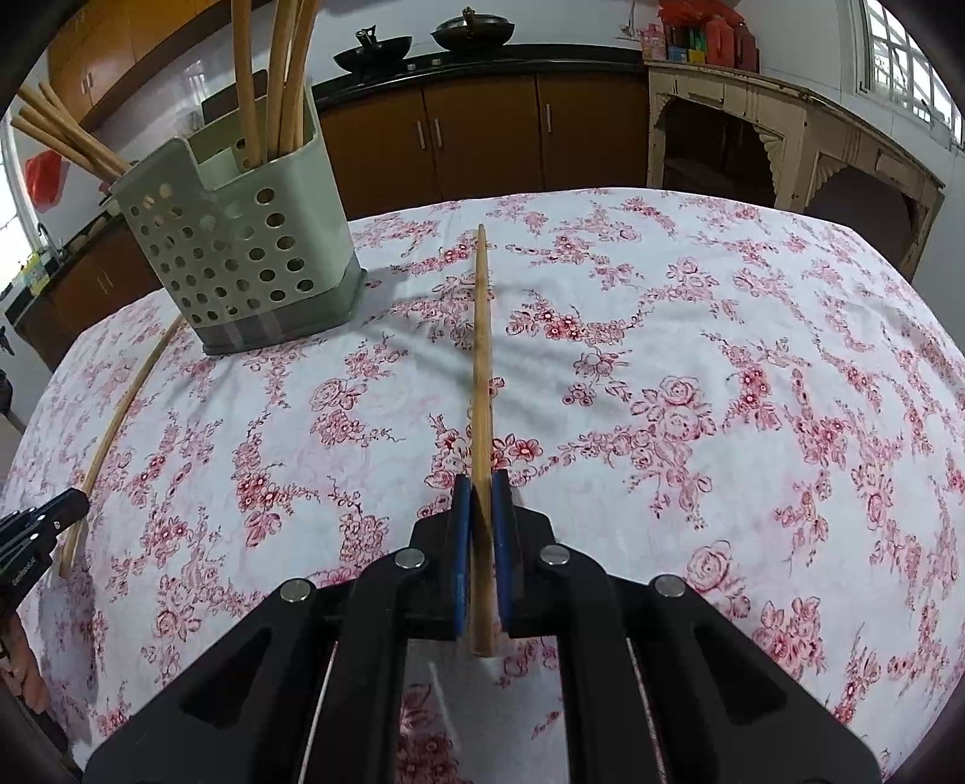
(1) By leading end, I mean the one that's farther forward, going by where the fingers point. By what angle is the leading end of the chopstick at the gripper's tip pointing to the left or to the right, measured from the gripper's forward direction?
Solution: 0°
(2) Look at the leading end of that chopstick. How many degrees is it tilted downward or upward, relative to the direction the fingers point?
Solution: 35° up
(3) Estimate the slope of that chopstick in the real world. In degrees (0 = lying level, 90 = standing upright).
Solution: 0°
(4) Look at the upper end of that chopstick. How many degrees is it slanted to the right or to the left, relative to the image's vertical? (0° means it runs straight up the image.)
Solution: 0°
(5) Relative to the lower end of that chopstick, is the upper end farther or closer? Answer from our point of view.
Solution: farther
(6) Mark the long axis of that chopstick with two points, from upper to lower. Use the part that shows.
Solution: (481, 224) and (483, 656)
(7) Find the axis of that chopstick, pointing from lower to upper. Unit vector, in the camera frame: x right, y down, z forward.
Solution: x=0.00, y=-0.76, z=0.64
